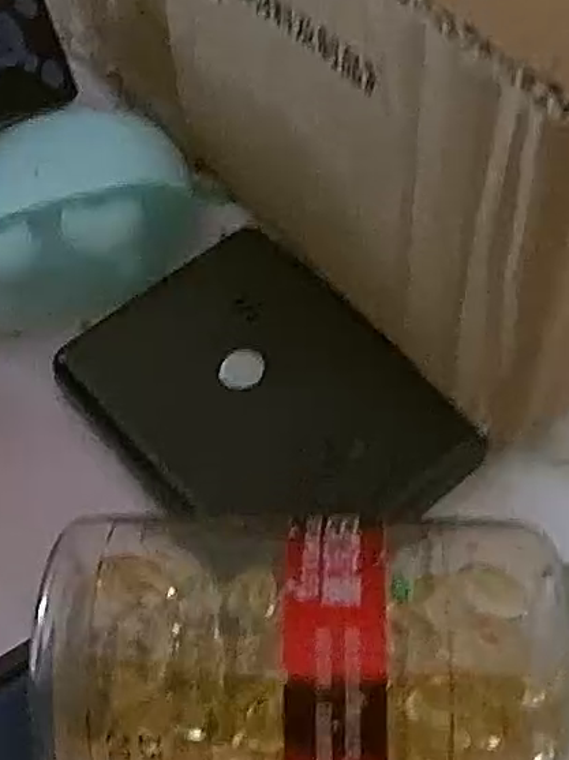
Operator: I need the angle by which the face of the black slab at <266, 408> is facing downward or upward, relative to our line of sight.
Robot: 31 degrees up
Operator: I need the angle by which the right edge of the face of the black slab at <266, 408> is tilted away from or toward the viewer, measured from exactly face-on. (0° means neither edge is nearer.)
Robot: 5 degrees toward
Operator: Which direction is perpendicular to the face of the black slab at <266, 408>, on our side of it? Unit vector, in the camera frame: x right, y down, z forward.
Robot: (-0.05, -0.54, -0.84)
